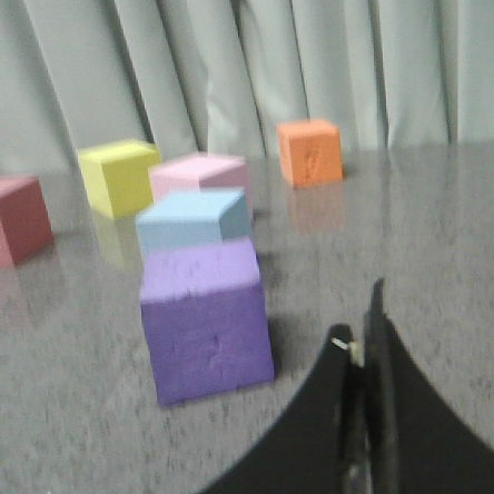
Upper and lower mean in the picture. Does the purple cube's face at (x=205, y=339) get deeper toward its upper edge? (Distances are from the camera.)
no
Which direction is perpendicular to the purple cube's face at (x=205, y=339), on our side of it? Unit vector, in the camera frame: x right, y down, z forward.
[0.11, 0.32, -0.94]
